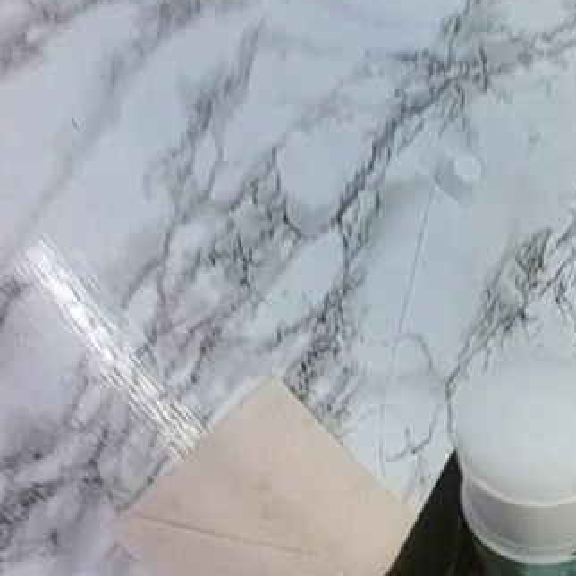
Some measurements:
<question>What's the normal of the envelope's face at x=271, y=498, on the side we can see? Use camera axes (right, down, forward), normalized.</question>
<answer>x=0.21, y=-0.25, z=-0.95</answer>
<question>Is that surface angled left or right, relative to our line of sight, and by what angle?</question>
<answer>Right by 10°</answer>
